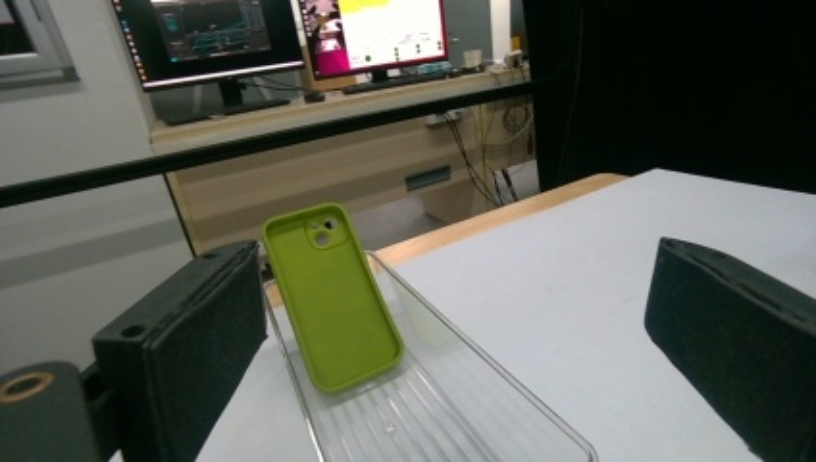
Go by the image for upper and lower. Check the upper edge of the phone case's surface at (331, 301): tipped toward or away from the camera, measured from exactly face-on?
away from the camera
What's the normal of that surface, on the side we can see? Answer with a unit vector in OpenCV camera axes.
x=0.20, y=-0.46, z=-0.86
